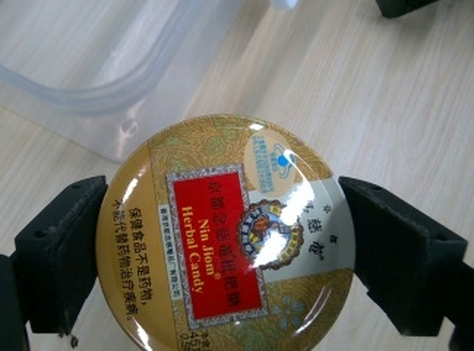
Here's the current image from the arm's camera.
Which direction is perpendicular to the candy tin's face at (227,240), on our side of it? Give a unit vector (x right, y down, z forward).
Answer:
x=0.16, y=-0.13, z=-0.98
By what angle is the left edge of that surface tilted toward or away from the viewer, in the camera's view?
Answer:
toward the viewer by 7 degrees
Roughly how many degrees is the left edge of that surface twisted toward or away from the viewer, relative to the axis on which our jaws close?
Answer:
toward the viewer by 1 degree
